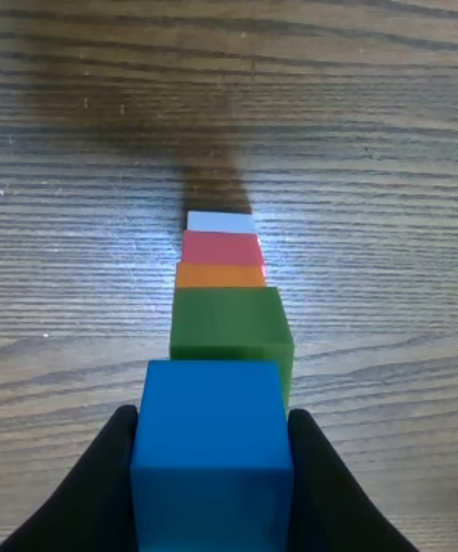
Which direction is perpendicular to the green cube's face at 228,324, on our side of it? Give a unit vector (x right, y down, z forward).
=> x=-0.01, y=-0.88, z=-0.48
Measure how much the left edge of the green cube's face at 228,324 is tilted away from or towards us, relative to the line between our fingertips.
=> away by 3 degrees
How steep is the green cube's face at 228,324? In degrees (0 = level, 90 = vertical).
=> 87 degrees
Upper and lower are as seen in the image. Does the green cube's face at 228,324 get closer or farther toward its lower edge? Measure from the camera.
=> closer
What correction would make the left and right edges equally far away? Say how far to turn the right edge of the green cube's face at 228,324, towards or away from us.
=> turn it away from us by 1 degree
